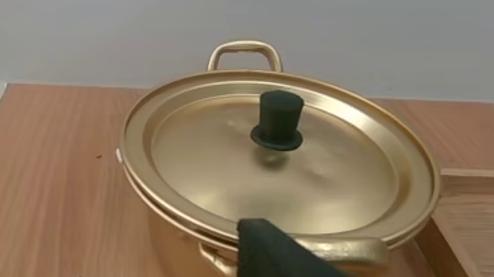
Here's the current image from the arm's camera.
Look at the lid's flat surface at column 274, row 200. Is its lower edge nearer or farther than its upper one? Nearer
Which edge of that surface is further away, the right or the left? Right
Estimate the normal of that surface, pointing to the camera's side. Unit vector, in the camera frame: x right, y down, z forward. x=0.12, y=-0.83, z=-0.54
